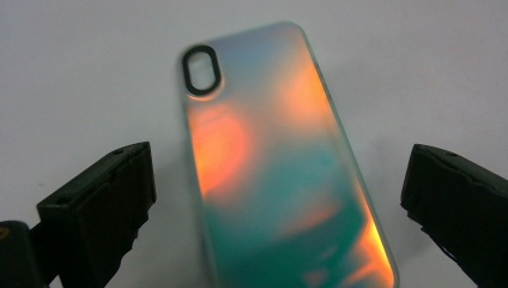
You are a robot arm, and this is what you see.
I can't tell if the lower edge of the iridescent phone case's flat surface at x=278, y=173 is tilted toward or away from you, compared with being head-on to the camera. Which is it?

toward

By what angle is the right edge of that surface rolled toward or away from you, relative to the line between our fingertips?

4° toward

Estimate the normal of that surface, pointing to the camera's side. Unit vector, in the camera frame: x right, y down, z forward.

(-0.06, -0.33, -0.94)

